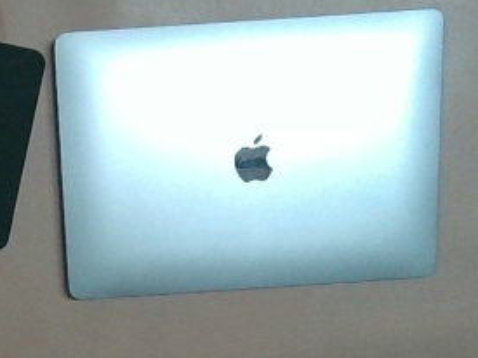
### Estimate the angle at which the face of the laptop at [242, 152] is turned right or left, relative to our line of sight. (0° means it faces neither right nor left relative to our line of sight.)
18 degrees right

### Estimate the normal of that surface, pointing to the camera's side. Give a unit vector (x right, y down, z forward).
[0.30, 0.02, -0.95]

